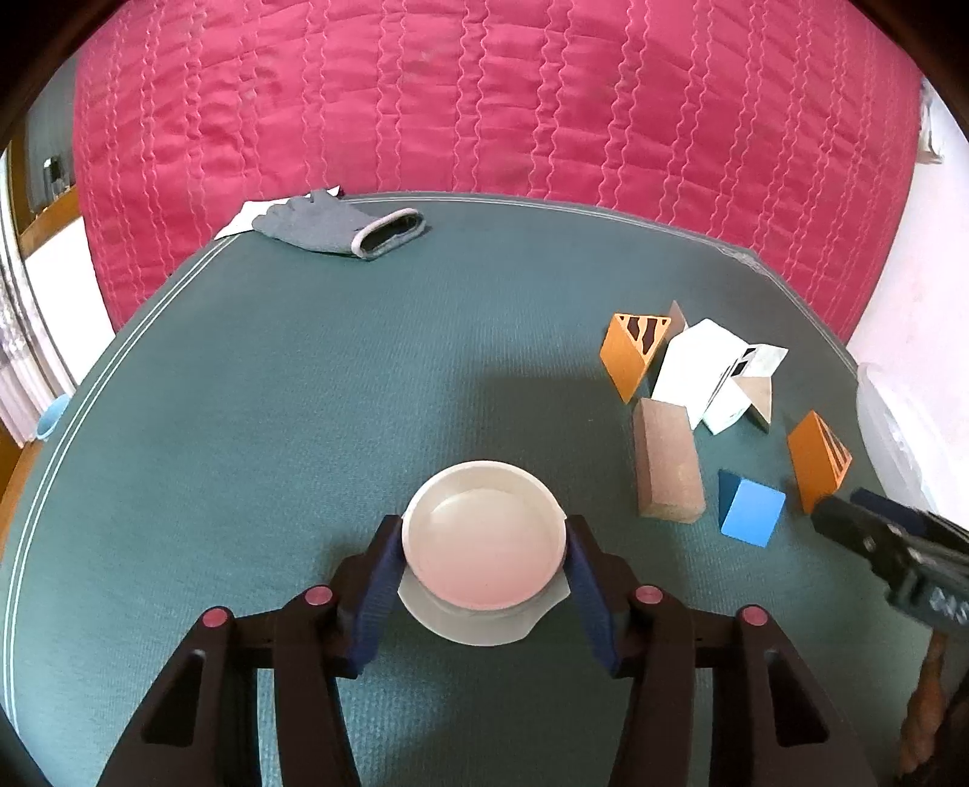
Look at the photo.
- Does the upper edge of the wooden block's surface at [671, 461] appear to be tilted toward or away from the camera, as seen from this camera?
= Away from the camera.
